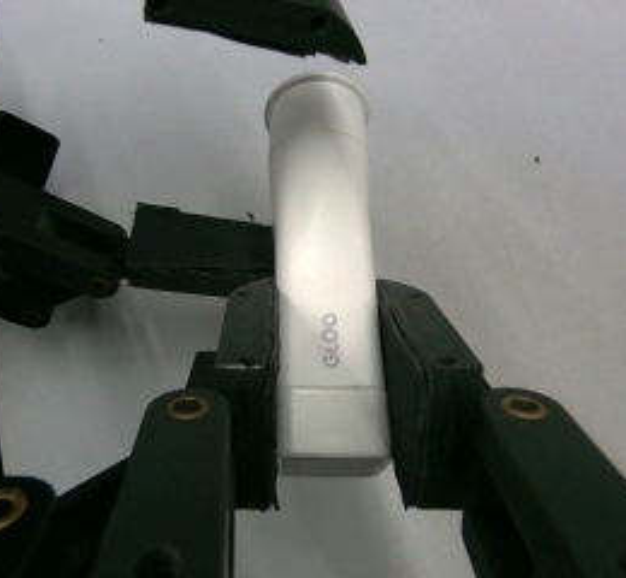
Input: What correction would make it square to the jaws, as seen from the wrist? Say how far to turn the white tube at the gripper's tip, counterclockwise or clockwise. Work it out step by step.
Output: Ends: upper column 313, row 72; lower column 337, row 476
Axis, lower to upper (right, down, forward): (-0.04, -0.91, 0.41)
Fingers: (-0.06, -0.31, 0.95)
Result: turn it 2° CW
